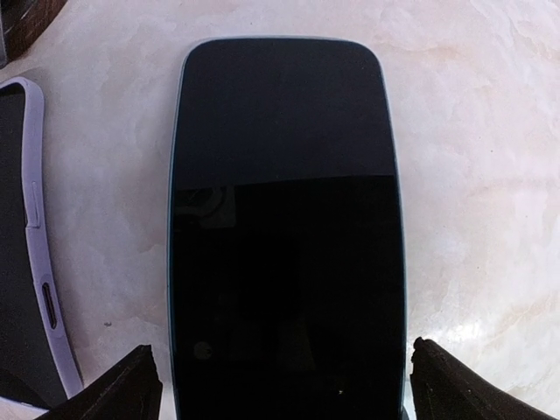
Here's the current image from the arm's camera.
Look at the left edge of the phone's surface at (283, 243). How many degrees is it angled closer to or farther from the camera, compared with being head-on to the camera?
3 degrees closer to the camera
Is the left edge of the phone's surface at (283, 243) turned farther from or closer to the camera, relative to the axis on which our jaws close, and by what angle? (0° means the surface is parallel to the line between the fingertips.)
3 degrees closer to the camera
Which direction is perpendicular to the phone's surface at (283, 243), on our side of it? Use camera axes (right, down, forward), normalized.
(0.04, -0.10, -0.99)
